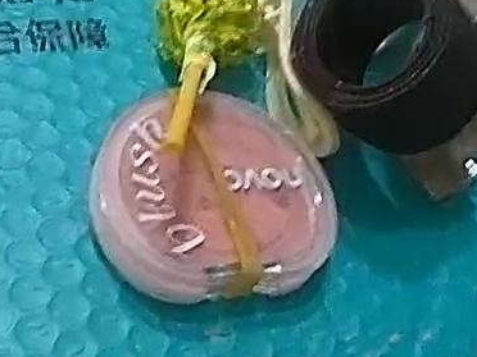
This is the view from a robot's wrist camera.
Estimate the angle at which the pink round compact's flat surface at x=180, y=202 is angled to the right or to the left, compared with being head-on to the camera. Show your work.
Normal (right, down, forward): x=0.37, y=-0.52, z=-0.77
Result: Right by 21°.
